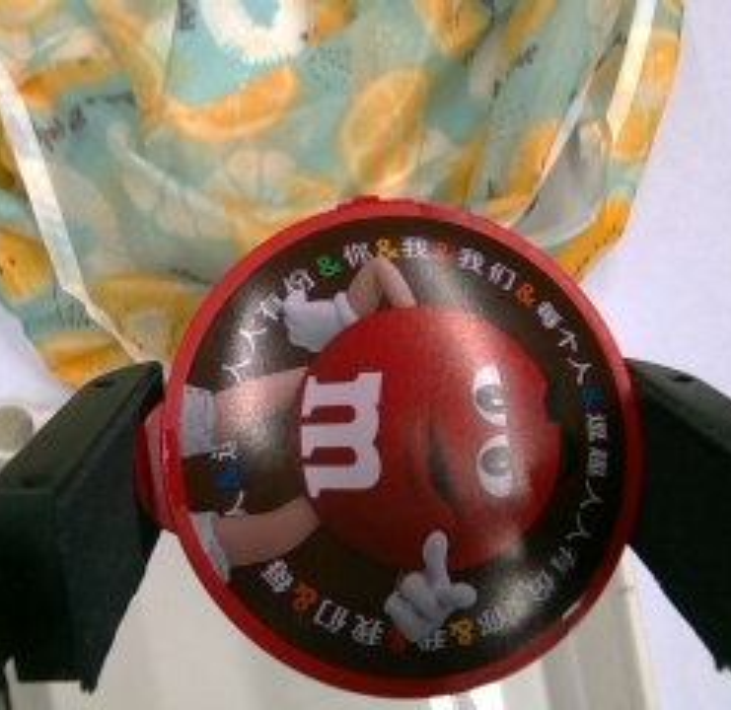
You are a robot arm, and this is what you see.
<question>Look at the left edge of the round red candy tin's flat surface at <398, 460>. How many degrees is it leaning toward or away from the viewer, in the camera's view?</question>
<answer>toward the viewer by 11 degrees</answer>
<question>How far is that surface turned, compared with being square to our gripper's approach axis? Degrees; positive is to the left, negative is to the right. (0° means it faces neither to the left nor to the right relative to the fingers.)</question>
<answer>-4</answer>
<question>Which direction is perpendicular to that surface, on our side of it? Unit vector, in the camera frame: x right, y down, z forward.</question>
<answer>x=0.13, y=-0.05, z=-0.99</answer>
